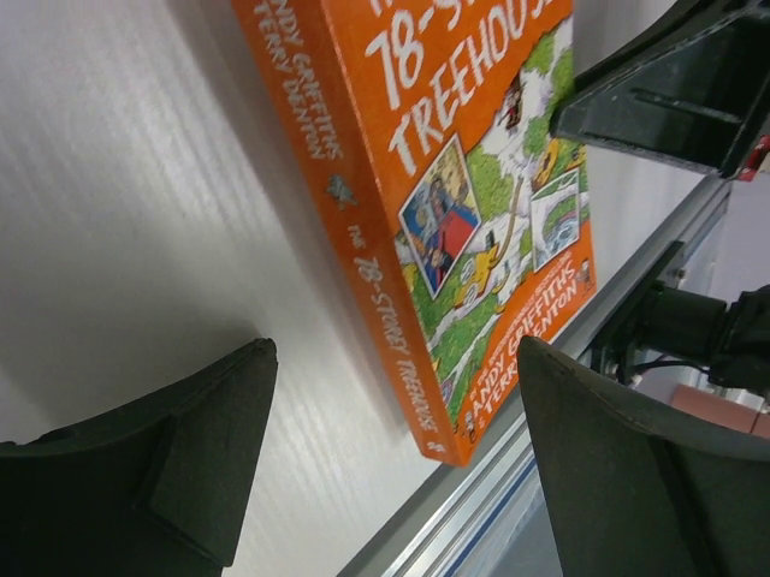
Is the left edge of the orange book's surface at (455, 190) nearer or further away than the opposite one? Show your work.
Normal (right, down, forward): [0.74, 0.23, -0.62]
Result: Nearer.
